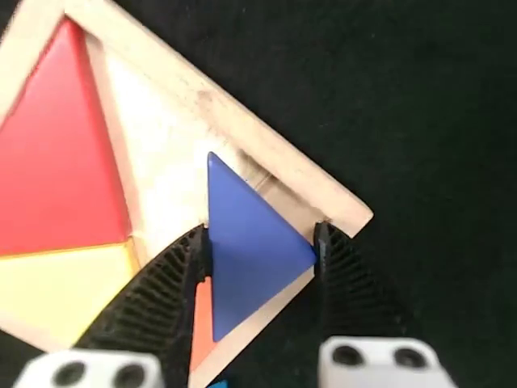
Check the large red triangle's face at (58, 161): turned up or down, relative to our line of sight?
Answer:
down
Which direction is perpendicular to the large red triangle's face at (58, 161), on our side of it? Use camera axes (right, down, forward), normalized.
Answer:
x=0.04, y=0.37, z=-0.93
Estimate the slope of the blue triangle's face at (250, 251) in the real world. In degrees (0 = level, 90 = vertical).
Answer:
7 degrees
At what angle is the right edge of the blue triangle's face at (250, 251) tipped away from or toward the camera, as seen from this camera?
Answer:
2 degrees toward
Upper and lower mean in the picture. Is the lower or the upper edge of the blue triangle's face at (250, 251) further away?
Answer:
lower
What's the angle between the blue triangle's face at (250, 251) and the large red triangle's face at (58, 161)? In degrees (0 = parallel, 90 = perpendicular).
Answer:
5 degrees
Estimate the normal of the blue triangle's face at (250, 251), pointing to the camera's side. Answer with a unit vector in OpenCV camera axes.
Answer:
x=-0.01, y=0.30, z=-0.95
